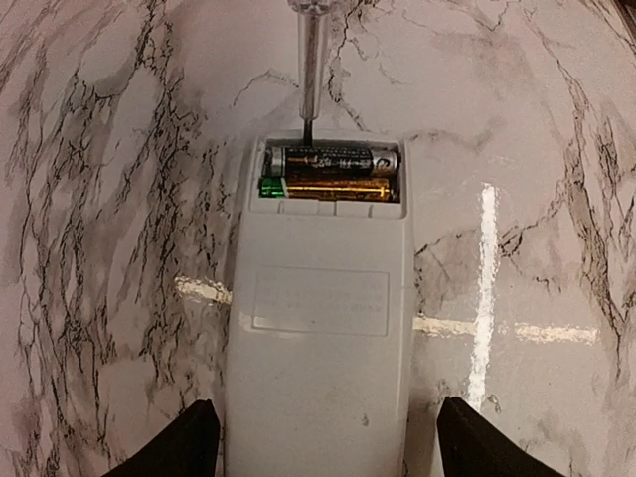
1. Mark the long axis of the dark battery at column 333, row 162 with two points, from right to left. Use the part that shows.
column 398, row 162 and column 267, row 163
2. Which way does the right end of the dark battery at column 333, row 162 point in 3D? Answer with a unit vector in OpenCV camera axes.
x=1.00, y=-0.02, z=0.02
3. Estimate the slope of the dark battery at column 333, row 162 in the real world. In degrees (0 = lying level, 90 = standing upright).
5°
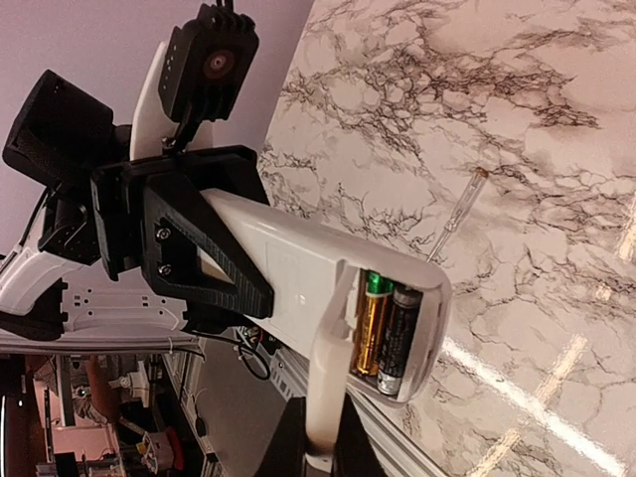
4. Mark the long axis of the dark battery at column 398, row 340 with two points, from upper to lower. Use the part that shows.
column 409, row 285 and column 385, row 394
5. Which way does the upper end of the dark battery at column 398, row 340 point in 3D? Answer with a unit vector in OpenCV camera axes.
x=0.05, y=-0.93, z=-0.36
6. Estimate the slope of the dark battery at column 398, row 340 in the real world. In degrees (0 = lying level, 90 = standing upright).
16°
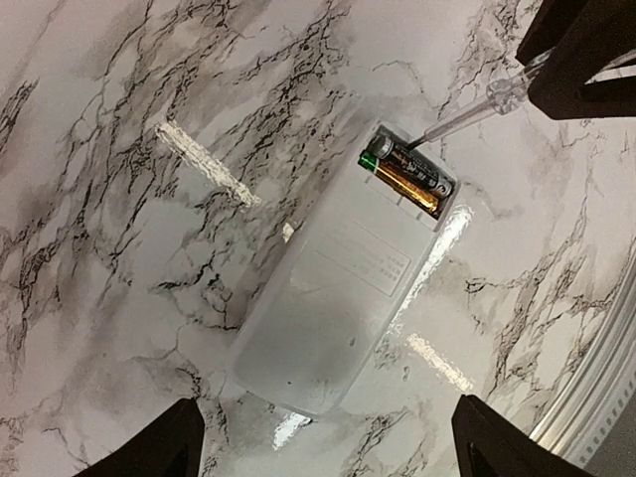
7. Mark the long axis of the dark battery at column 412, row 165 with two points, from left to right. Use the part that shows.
column 372, row 139 and column 451, row 192
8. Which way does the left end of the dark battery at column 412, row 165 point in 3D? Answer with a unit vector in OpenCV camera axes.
x=-0.86, y=-0.43, z=-0.26
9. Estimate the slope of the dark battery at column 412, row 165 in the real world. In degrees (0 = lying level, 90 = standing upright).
6°
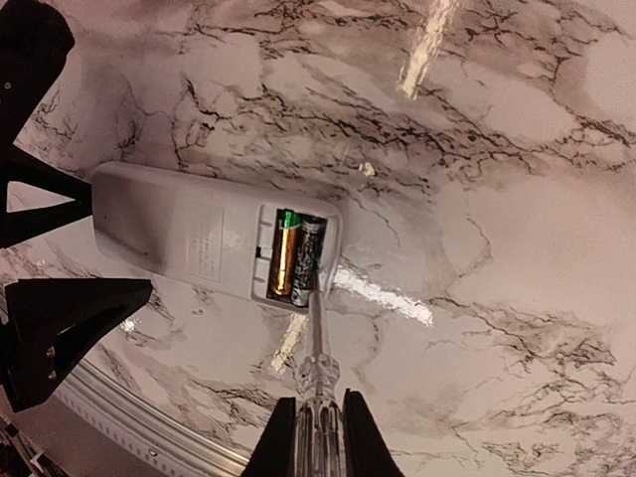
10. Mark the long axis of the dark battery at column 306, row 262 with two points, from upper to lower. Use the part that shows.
column 315, row 217 and column 297, row 306
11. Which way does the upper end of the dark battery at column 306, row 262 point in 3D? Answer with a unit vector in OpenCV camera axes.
x=0.19, y=-0.92, z=-0.34
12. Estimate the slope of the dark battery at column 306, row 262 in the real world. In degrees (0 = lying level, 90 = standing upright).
2°
